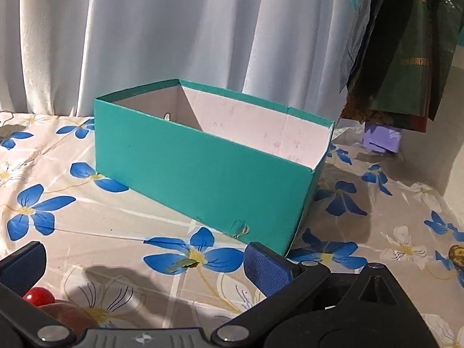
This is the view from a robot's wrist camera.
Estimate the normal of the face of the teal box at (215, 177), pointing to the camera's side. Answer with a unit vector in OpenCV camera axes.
[-0.41, 0.37, -0.83]
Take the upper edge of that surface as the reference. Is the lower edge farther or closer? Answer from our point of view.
Farther.
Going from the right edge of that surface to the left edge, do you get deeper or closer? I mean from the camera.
Deeper.
